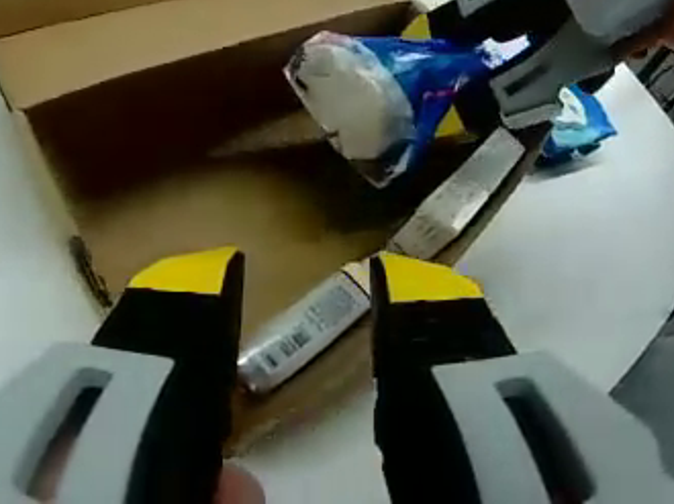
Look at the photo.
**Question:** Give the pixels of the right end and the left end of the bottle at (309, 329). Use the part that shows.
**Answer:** (373, 268) and (241, 384)

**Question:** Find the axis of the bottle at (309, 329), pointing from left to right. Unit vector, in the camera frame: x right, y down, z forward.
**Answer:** [0.62, -0.56, 0.55]

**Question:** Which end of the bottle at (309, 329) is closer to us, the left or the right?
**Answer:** Left

